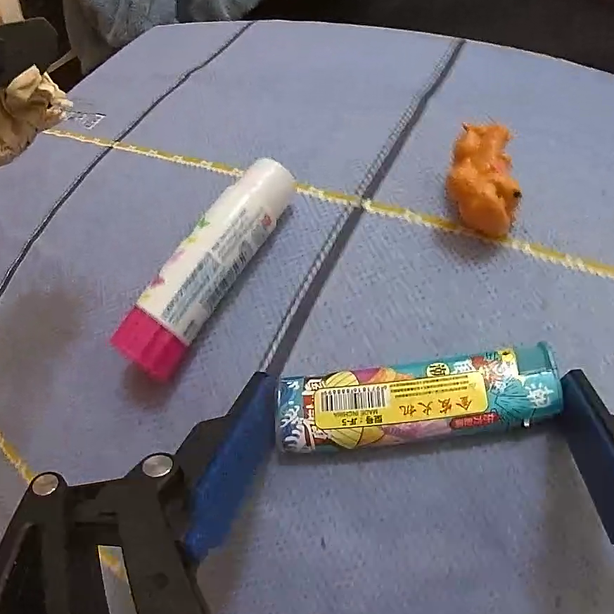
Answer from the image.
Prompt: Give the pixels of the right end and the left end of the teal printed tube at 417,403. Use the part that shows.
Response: 560,377 and 272,419

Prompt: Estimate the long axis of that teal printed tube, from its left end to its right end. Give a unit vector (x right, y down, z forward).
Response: x=0.97, y=-0.13, z=-0.20

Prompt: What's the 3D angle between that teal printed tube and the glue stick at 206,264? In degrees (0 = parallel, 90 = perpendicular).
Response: 57 degrees.

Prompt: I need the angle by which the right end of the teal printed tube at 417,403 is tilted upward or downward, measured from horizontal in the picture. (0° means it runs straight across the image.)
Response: 8 degrees upward.

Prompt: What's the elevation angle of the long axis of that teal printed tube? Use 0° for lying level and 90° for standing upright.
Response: 1 degree.

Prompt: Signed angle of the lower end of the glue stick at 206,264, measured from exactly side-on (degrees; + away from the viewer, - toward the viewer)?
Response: -17

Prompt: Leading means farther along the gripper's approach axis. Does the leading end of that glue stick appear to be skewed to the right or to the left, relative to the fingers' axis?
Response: To the right.

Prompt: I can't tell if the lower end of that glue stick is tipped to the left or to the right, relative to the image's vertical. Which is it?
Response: To the left.

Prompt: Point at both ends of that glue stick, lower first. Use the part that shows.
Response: 134,365 and 286,169

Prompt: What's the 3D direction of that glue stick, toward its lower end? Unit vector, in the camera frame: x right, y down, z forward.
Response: x=-0.52, y=0.79, z=-0.32

